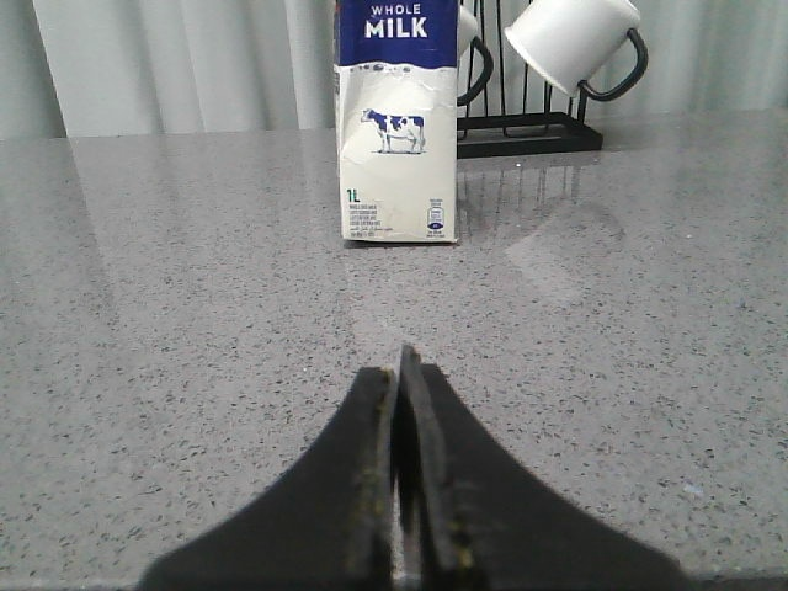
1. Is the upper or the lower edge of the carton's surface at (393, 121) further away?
the lower edge
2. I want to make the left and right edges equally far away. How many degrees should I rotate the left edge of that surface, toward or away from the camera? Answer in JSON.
{"turn": "toward", "degrees": 6}
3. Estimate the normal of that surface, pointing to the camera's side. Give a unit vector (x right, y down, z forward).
(-0.11, 0.41, -0.91)
